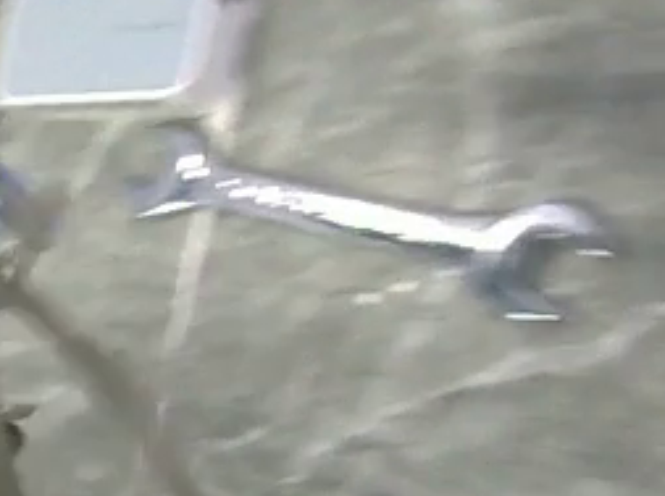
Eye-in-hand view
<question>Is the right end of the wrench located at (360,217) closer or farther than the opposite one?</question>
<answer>closer</answer>
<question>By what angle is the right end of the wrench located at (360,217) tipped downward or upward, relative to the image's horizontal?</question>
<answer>downward by 14°</answer>
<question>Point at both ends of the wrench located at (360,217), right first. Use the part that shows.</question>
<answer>(611,278) and (136,162)</answer>
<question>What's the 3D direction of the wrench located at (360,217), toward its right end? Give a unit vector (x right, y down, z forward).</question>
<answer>(0.80, 0.24, -0.55)</answer>
